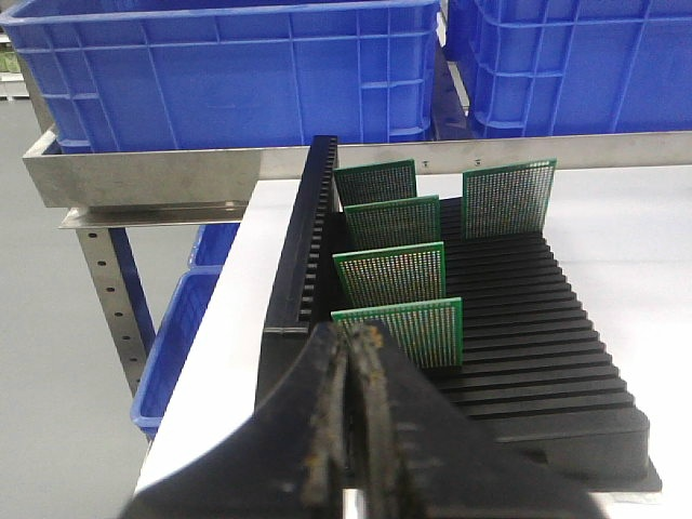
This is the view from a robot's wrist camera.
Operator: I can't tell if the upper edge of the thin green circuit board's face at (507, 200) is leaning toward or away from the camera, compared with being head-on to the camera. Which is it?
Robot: toward
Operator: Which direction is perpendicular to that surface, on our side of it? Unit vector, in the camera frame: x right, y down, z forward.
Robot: [0.06, 0.78, -0.63]
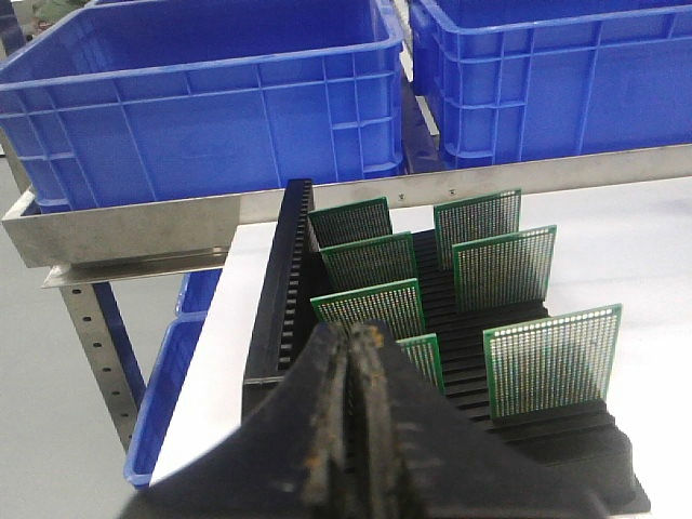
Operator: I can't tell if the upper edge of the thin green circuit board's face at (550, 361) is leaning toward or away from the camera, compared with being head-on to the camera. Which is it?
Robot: toward
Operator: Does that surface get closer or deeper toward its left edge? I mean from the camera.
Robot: closer
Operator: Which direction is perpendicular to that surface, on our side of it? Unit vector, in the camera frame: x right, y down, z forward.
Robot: [0.10, 0.64, -0.76]
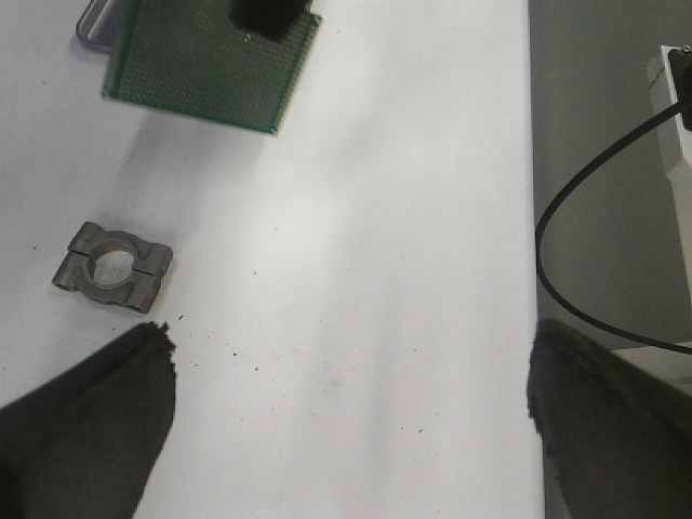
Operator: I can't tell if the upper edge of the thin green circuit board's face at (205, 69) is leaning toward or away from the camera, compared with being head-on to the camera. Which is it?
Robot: toward
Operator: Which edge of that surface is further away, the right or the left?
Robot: right
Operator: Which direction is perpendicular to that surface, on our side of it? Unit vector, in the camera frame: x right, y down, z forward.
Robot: [0.50, 0.52, -0.69]
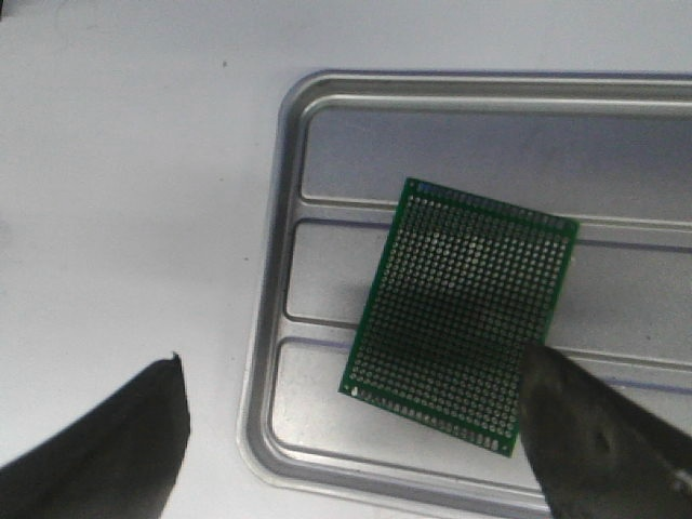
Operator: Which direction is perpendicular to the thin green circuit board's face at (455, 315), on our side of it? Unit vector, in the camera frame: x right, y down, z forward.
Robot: [-0.19, -0.14, -0.97]
